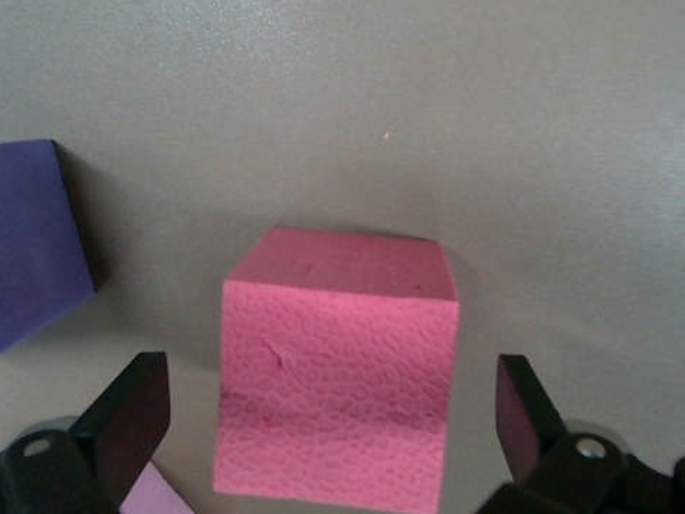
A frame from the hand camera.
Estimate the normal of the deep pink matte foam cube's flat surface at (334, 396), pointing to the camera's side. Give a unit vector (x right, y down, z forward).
x=-0.10, y=0.24, z=-0.97

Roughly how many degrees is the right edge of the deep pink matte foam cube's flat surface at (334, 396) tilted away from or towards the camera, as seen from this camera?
7° towards the camera

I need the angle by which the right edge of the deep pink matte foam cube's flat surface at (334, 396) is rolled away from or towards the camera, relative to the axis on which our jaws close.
3° towards the camera

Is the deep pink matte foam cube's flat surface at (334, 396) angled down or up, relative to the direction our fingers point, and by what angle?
1° down

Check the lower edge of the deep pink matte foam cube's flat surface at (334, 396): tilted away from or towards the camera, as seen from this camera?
away from the camera

